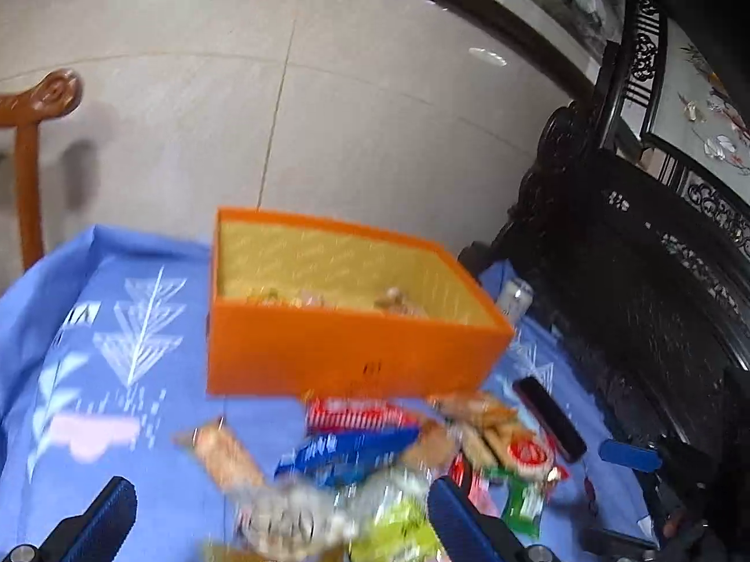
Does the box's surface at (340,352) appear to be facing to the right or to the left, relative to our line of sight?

to the right

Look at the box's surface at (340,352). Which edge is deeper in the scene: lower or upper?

the lower edge

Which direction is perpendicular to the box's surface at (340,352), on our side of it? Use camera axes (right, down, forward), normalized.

x=0.32, y=0.55, z=-0.77

